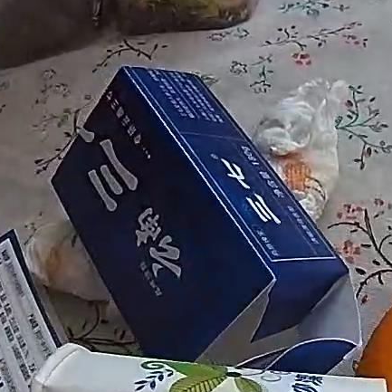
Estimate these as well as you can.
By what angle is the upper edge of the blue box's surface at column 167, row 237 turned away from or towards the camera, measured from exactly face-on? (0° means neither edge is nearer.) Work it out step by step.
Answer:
Normal (right, down, forward): (-0.65, -0.15, -0.74)
Result: Away from the camera by 7°
